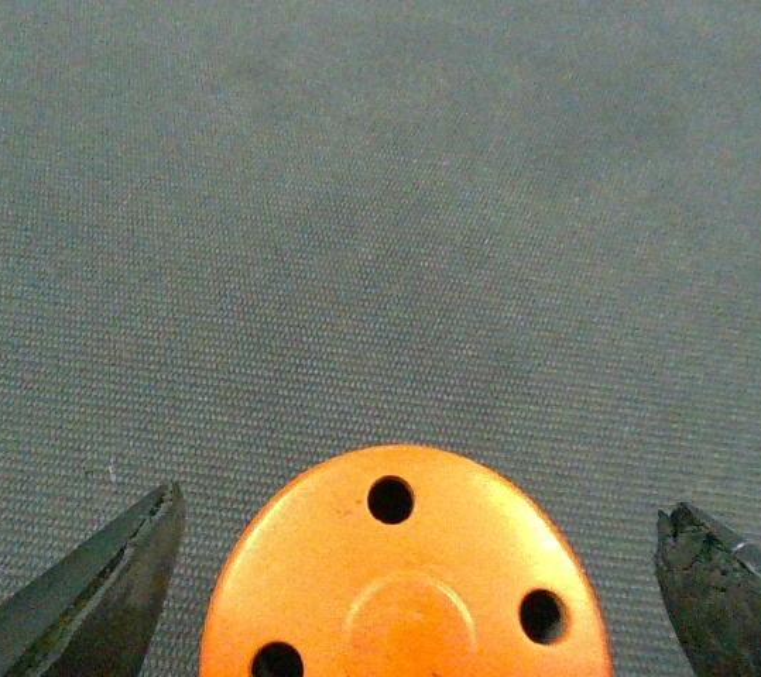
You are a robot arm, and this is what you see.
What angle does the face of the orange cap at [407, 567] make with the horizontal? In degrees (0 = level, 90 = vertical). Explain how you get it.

Normal (right, down, forward): [0.01, -0.43, -0.90]
Up: [0.09, -0.50, -0.86]
Result: 6°

